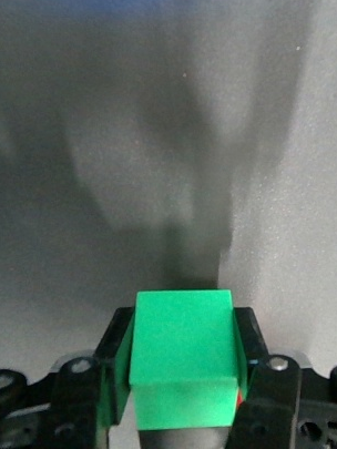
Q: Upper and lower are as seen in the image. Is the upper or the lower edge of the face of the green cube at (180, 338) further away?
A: the upper edge
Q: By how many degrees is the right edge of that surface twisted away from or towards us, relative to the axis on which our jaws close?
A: 4 degrees away from us
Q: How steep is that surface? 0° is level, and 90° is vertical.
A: 86 degrees
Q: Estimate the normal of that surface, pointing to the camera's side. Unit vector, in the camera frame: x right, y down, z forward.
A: [-0.01, -0.72, -0.69]
